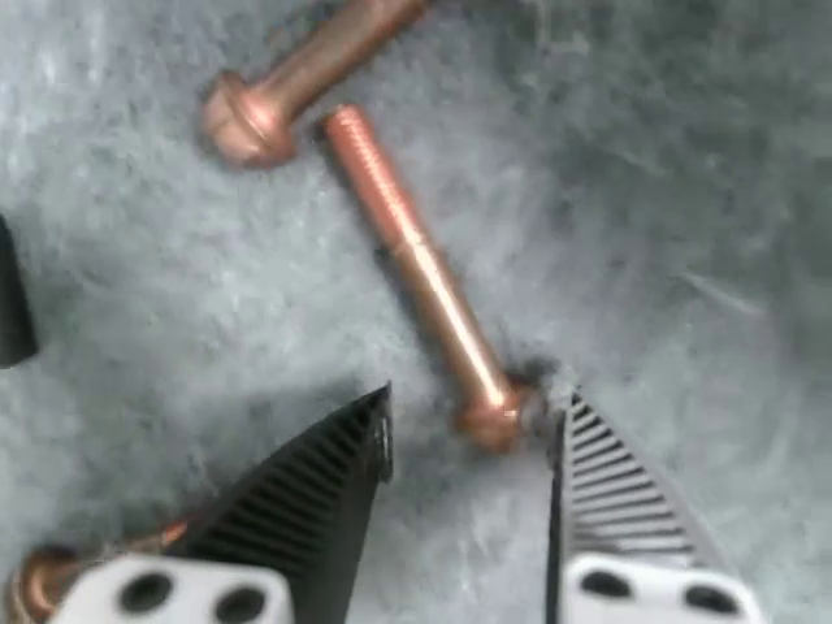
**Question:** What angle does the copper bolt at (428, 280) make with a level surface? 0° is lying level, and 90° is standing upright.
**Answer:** 2 degrees

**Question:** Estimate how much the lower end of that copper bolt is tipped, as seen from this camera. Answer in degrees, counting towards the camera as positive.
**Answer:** -7

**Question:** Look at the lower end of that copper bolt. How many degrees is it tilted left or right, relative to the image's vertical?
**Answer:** Right by 28 degrees

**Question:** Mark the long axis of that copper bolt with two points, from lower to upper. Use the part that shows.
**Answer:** (516, 446) and (339, 109)

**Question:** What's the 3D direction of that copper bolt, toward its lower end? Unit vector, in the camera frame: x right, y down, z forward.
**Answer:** x=0.47, y=0.87, z=0.15

